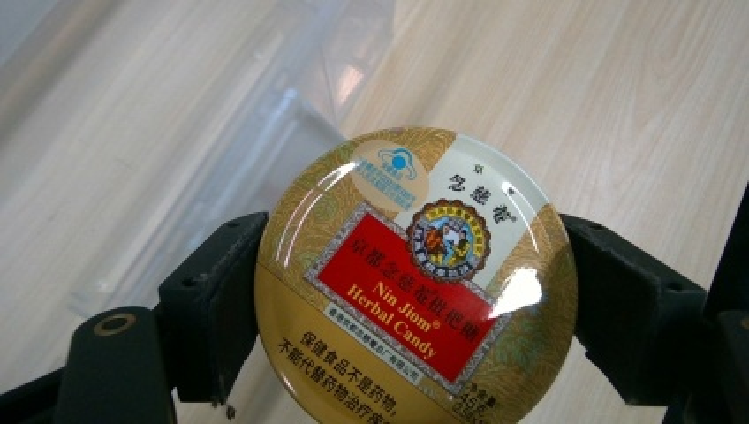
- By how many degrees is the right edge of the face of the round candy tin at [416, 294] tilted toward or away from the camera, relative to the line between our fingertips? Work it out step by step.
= Normal (right, down, forward): (-0.01, -0.08, -1.00)
Line between the fingertips: (1.00, 0.00, 0.00)
Result: 1 degree toward the camera
